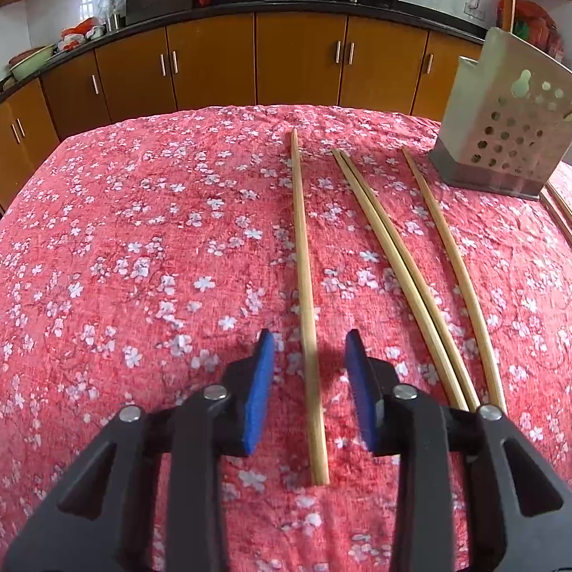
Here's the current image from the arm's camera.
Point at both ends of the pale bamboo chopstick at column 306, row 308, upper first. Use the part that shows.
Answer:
column 293, row 128 and column 321, row 485
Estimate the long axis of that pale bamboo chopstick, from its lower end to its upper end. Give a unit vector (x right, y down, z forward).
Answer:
(-0.03, -0.84, 0.55)
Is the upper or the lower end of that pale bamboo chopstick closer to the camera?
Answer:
lower
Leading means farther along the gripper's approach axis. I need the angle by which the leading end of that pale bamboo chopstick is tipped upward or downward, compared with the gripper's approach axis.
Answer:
up by 38 degrees
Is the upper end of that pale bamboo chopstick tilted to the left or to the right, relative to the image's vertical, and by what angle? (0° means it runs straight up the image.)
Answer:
left by 4 degrees
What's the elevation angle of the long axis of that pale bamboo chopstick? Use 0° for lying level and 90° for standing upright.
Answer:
0 degrees
